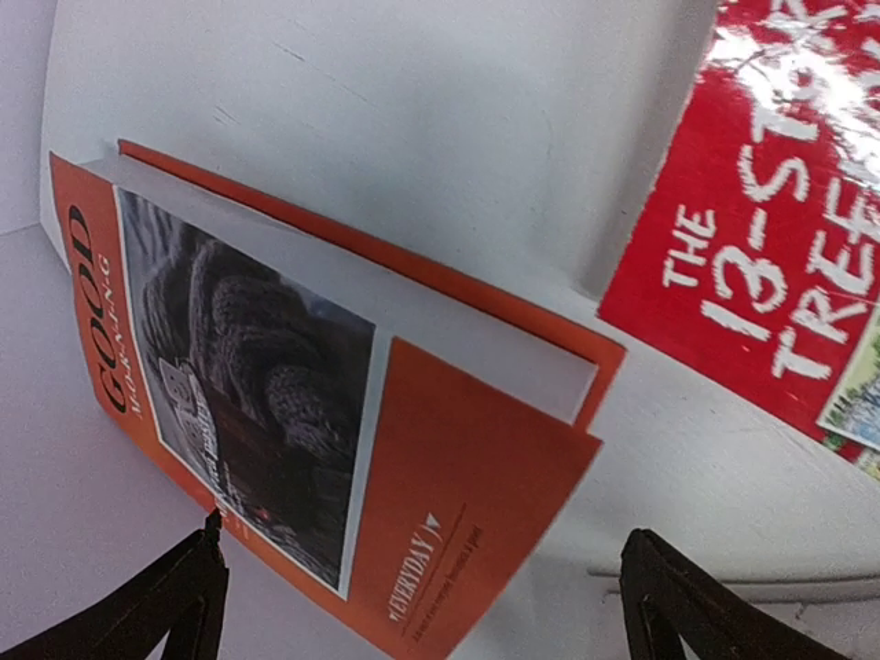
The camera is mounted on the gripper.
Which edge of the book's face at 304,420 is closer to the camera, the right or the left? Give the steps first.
Normal (right, down, forward): [-0.48, 0.38, -0.79]
Result: Right
